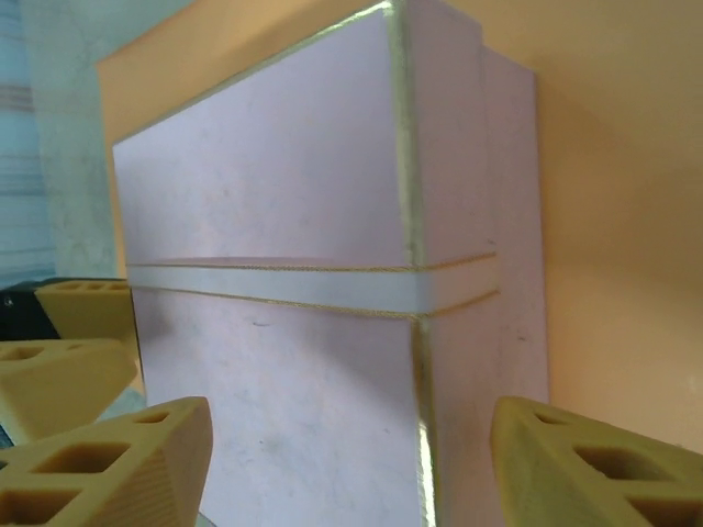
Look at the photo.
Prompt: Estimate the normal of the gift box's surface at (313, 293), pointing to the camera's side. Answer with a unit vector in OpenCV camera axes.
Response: x=-0.67, y=0.13, z=-0.73

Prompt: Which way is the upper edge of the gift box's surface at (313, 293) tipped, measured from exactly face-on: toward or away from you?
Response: toward me

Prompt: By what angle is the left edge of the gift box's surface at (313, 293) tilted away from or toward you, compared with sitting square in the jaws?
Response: 41° away from me

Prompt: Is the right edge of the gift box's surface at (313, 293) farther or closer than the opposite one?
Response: closer

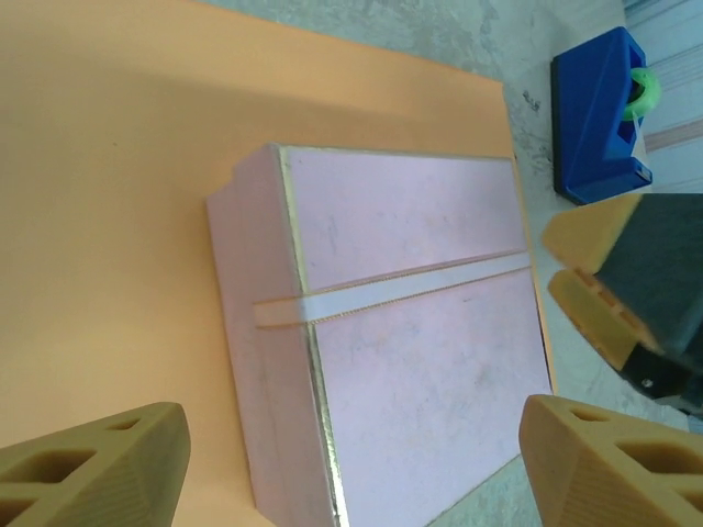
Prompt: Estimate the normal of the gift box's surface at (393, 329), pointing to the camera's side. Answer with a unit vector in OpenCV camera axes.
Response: x=0.62, y=-0.11, z=-0.78

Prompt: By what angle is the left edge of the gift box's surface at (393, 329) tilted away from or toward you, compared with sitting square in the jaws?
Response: 38° toward me

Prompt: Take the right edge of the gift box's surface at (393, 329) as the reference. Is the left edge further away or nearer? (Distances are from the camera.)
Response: nearer

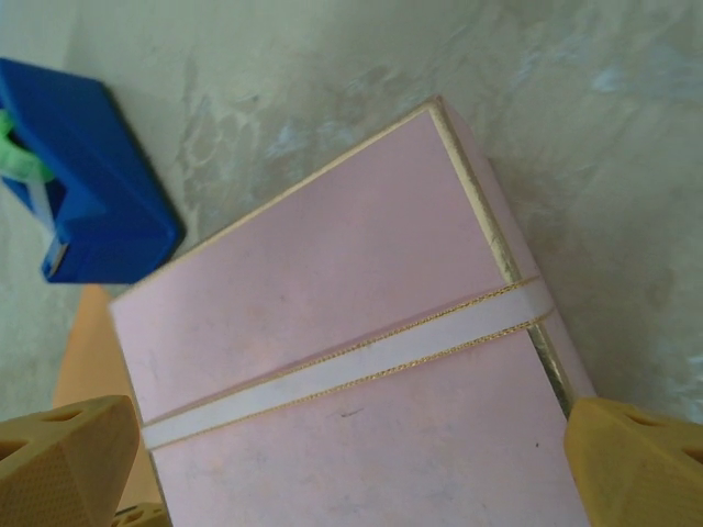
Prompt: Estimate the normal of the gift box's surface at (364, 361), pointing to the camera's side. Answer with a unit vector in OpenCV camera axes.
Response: x=-0.43, y=0.06, z=-0.90

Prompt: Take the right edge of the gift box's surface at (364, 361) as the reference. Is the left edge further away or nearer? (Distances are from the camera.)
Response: further away

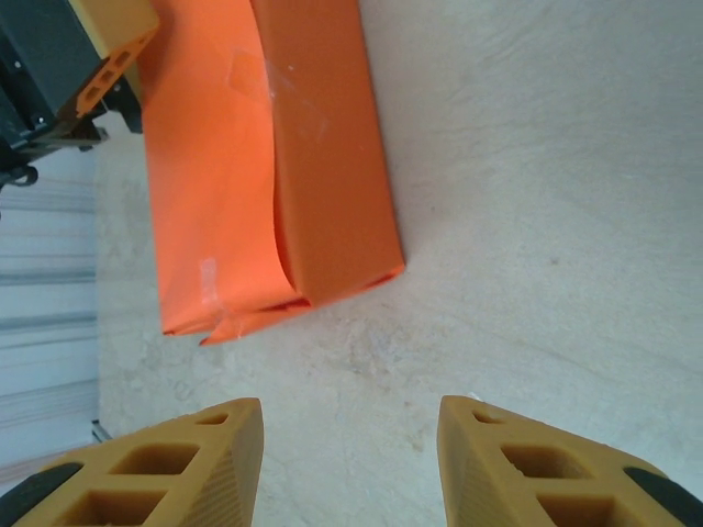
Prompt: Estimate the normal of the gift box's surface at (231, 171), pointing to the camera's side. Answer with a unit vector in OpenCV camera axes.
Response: x=-0.71, y=0.01, z=-0.70

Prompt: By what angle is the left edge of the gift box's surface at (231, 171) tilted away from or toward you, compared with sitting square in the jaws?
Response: 45° away from me

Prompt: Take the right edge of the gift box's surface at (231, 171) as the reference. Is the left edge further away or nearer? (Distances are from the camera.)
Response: further away

